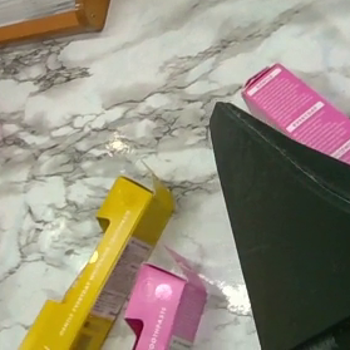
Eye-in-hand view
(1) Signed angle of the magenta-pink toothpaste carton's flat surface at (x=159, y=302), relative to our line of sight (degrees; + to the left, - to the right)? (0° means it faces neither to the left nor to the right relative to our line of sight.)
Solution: 25
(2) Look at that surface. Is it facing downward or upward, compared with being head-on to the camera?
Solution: Upward.
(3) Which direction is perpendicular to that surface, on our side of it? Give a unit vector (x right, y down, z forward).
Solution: (-0.40, -0.35, -0.85)
